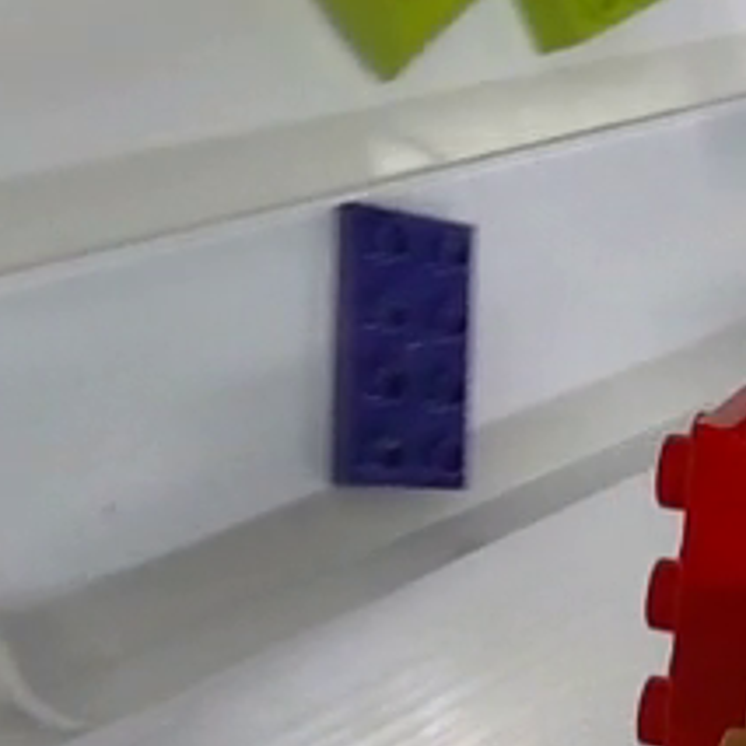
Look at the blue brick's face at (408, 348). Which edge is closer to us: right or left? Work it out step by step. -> Normal (right, down, forward): (0.46, -0.04, -0.88)
Result: the left edge
